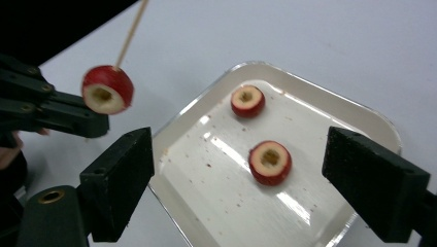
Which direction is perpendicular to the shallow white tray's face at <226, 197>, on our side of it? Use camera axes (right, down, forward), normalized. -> x=-0.29, y=-0.55, z=-0.78
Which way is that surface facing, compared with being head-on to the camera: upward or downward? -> Up
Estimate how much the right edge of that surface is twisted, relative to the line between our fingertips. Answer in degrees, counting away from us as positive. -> -17
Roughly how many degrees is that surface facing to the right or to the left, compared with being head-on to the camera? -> Left by 16 degrees
